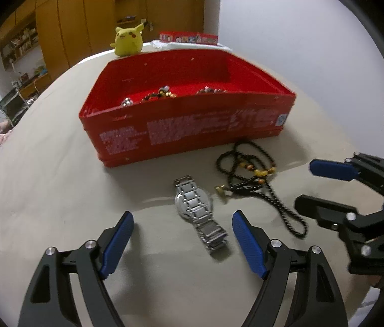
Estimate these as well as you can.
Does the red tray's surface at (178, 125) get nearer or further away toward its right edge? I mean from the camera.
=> further away
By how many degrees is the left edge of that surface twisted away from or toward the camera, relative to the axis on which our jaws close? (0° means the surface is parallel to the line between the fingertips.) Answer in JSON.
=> {"direction": "toward", "degrees": 15}
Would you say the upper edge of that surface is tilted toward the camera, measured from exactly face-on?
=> yes
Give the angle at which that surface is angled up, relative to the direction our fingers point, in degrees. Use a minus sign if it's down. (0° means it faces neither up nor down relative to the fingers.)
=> -38
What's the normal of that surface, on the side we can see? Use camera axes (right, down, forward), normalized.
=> [0.30, 0.75, -0.59]
